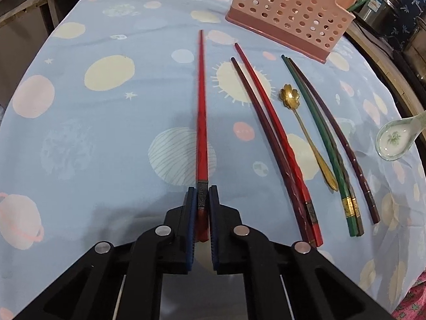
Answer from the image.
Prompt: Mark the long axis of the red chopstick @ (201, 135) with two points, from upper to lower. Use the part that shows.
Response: (201, 29) and (202, 241)

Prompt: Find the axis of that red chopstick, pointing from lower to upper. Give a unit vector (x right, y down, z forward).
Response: x=-0.03, y=-0.90, z=0.43

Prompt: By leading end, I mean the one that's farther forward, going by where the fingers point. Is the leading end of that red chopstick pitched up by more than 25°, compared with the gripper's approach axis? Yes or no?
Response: yes

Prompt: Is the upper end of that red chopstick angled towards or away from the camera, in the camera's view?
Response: away from the camera

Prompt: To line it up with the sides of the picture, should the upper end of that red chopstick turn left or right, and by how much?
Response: 0°

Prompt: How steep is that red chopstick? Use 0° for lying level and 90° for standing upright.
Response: 2°

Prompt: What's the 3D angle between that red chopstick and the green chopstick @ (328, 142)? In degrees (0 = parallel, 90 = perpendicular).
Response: 7°

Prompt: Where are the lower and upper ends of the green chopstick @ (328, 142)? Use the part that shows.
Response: (354, 236) and (283, 54)

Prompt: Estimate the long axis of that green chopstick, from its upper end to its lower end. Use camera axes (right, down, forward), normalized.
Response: x=0.14, y=0.91, z=-0.39

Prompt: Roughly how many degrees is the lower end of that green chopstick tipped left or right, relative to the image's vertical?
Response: 21° right

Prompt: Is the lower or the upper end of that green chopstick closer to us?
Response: the lower end

